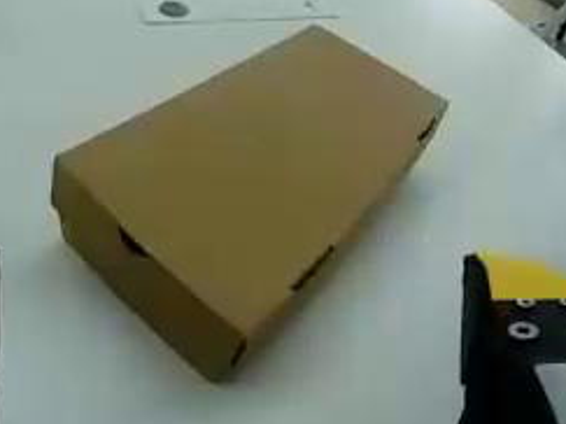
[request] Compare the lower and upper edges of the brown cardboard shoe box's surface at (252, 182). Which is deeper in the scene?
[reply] the upper edge
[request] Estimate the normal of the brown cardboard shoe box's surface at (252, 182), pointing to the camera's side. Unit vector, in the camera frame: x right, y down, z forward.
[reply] x=0.26, y=-0.60, z=-0.76
